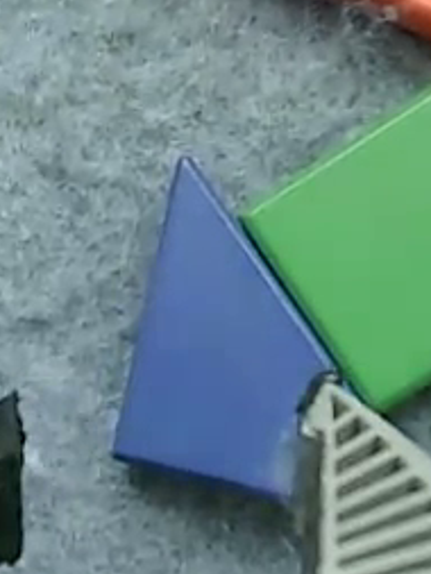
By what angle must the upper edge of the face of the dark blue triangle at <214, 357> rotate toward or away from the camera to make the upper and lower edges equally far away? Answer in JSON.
{"turn": "toward", "degrees": 5}
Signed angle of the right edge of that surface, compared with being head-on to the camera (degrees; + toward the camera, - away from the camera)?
8
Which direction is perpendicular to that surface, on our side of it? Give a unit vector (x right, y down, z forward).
x=-0.13, y=-0.15, z=-0.98
